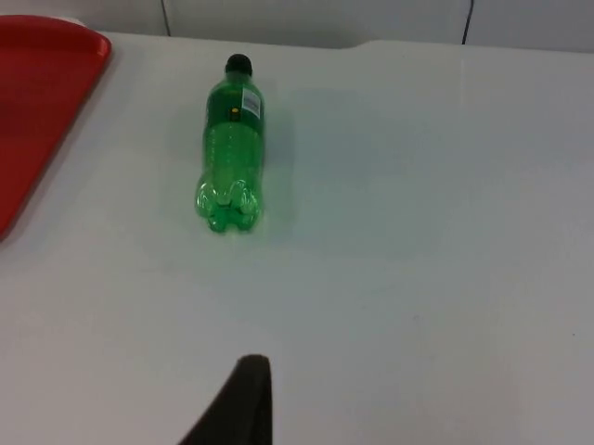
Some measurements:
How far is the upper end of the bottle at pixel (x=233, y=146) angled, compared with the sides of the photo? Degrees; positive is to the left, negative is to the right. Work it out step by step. Ends: upper (x=239, y=54); lower (x=228, y=232)
Result: -3
